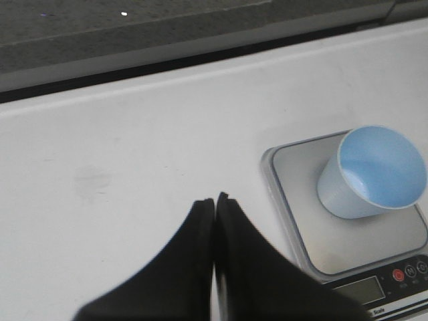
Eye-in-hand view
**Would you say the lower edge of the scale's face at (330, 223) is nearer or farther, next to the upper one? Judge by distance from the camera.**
Nearer.

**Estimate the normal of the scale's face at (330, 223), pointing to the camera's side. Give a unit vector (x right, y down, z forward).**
x=0.05, y=-0.38, z=-0.92

